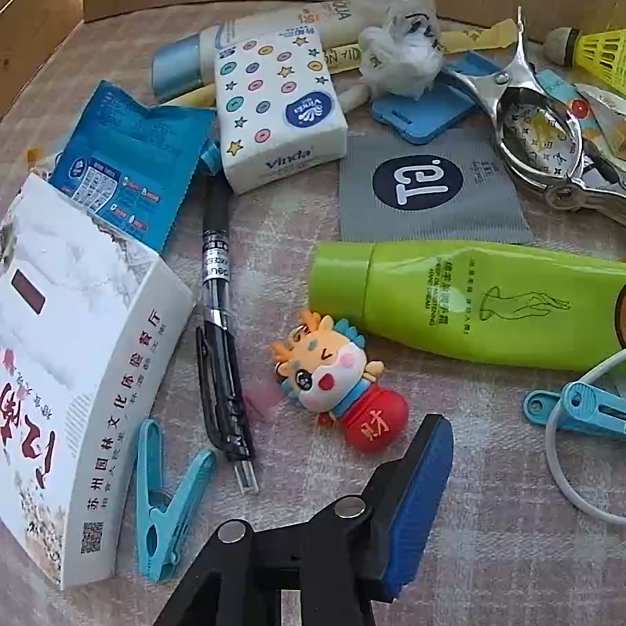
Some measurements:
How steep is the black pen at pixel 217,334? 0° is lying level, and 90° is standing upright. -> 0°
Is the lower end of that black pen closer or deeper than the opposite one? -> closer
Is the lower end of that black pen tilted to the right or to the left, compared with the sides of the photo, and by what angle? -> right by 3°
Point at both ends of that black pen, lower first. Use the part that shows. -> 241,494 and 222,172
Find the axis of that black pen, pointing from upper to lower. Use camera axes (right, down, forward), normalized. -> (0.13, 0.91, -0.40)
